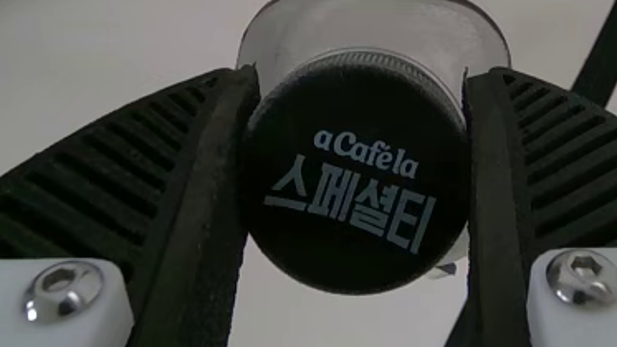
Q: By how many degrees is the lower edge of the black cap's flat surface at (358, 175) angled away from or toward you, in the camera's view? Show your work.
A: Normal (right, down, forward): (-0.19, 0.25, -0.95)
Result: 15° away.
